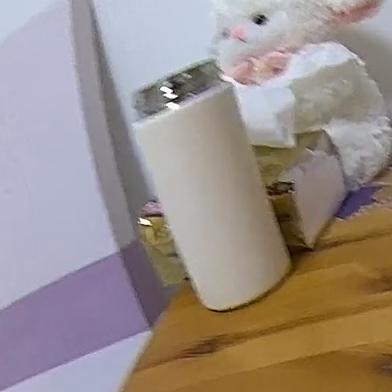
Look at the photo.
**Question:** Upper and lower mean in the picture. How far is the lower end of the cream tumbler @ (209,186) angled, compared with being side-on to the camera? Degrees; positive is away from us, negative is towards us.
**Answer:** 15

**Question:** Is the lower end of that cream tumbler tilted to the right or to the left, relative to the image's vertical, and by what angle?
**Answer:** Right by 18°.

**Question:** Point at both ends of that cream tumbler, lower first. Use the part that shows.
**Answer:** (251,301) and (176,72)

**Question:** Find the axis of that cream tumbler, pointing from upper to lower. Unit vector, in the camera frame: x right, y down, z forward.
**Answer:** (0.37, 0.90, 0.25)

